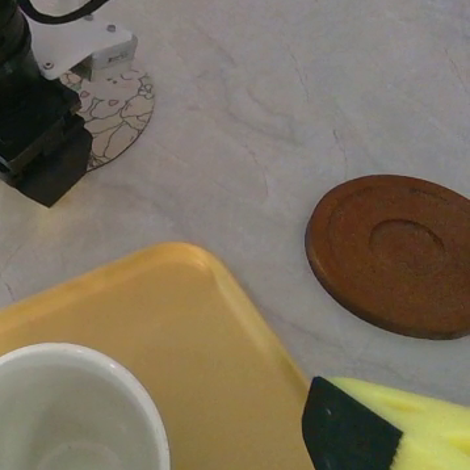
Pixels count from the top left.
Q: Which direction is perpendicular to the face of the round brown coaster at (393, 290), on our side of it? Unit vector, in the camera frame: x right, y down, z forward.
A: [0.13, -0.53, -0.84]
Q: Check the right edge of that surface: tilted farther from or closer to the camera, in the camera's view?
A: Farther
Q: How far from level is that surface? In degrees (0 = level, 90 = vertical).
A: 2°
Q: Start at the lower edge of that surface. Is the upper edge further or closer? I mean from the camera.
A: Further
